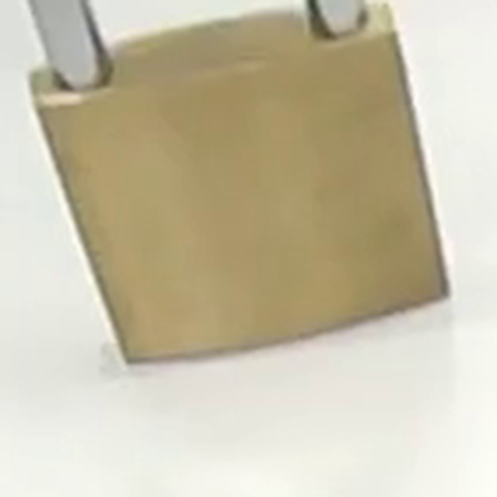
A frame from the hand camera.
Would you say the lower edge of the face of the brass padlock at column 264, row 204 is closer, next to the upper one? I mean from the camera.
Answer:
no
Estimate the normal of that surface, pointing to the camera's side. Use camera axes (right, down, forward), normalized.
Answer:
x=0.03, y=0.38, z=-0.93
